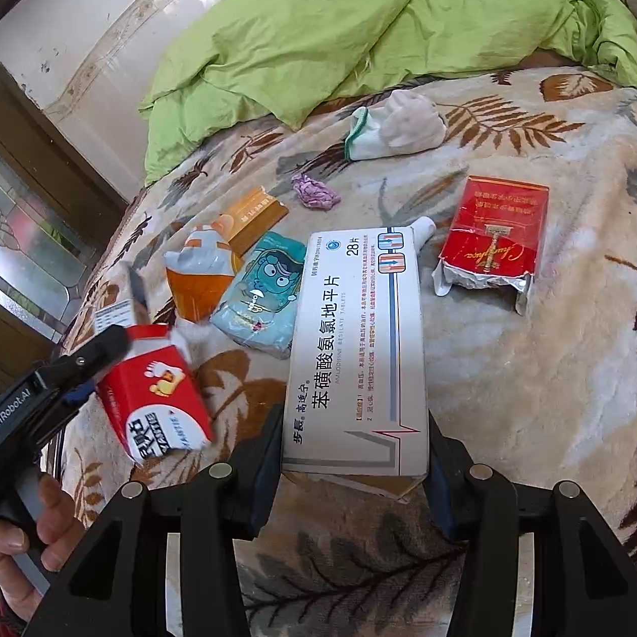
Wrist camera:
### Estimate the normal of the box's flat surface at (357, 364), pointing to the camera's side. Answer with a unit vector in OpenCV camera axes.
(-0.30, -0.51, -0.80)

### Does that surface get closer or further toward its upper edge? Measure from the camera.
Further.

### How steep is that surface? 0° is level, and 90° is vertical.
9 deg.

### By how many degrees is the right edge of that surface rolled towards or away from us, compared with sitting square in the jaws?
Towards by 13 deg.

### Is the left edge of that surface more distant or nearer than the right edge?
More distant.

